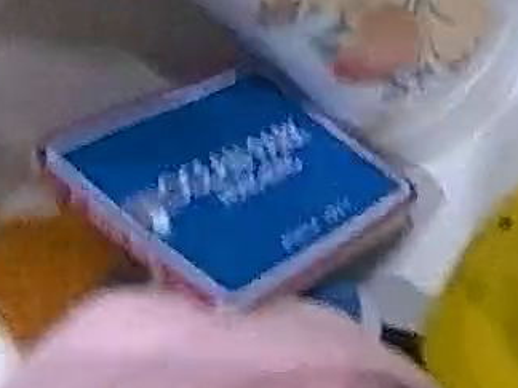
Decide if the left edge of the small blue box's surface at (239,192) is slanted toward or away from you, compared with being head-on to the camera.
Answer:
Toward.
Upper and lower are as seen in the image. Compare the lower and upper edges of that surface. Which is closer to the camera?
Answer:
Lower.
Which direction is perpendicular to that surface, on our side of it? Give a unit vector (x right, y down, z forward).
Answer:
x=0.22, y=-0.73, z=-0.64
